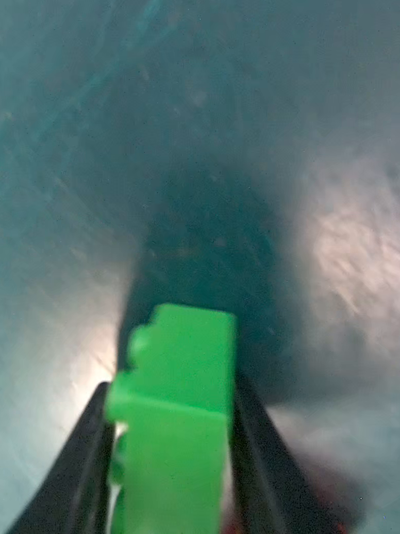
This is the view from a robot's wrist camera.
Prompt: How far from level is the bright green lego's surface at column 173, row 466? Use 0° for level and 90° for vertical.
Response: 2 deg.

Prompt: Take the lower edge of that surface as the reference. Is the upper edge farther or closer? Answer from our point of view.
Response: Closer.

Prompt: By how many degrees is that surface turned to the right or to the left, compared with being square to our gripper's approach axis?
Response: 10 deg left.

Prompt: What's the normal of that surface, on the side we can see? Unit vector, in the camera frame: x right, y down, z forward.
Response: [-0.05, 0.38, -0.92]

